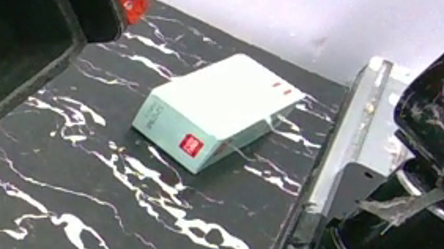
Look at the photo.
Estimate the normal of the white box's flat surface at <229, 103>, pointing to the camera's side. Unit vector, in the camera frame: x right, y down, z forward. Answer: x=0.48, y=-0.72, z=-0.49
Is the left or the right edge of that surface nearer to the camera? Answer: The left edge
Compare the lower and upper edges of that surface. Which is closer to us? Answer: The lower edge
